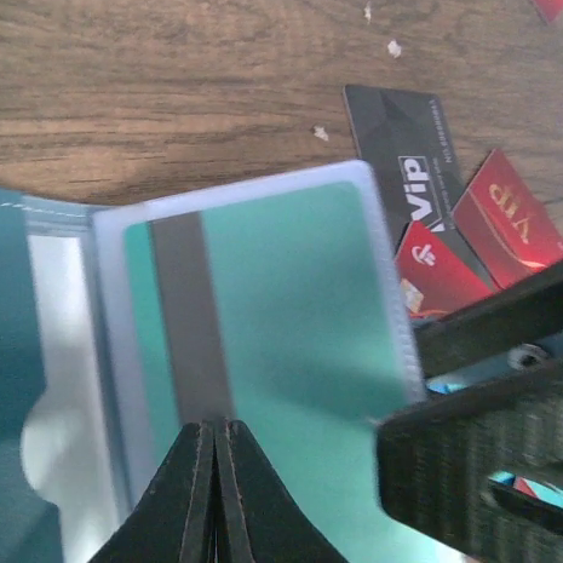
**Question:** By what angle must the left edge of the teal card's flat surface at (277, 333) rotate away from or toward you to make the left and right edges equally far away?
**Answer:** Turn it away from me by 4 degrees.

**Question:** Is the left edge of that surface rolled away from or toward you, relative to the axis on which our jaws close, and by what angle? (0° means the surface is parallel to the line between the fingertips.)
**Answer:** Away by 3 degrees.

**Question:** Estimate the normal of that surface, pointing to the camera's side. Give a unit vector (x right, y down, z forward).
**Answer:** (0.07, -0.17, -0.98)

